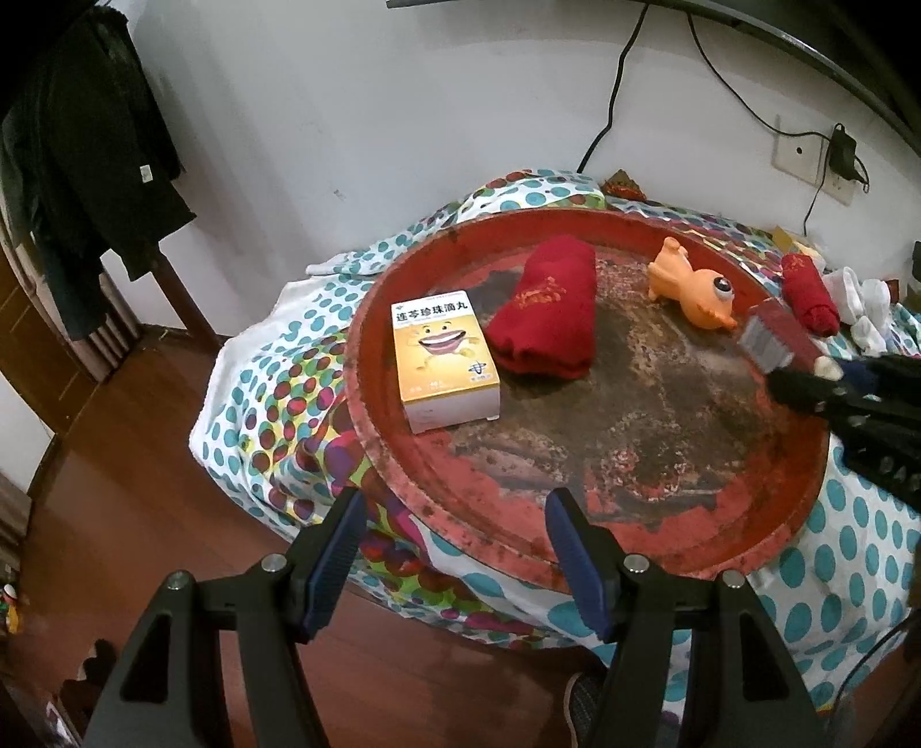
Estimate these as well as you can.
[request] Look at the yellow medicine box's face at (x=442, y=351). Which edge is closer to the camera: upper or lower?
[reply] lower
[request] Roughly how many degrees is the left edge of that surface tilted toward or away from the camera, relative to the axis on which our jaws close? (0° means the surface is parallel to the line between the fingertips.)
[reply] away by 6°
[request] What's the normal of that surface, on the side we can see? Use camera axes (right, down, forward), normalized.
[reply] [-0.07, -0.67, -0.74]
